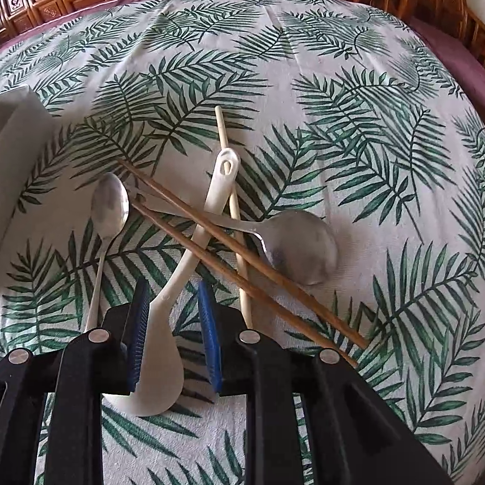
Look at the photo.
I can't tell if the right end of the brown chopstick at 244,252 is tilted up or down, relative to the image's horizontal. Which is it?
down
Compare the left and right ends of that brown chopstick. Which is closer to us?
right
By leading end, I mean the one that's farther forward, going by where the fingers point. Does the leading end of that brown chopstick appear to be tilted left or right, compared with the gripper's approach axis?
left
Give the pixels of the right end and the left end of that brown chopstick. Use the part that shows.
366,347 and 118,160
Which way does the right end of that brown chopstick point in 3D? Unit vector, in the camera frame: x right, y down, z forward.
x=0.79, y=0.58, z=-0.20
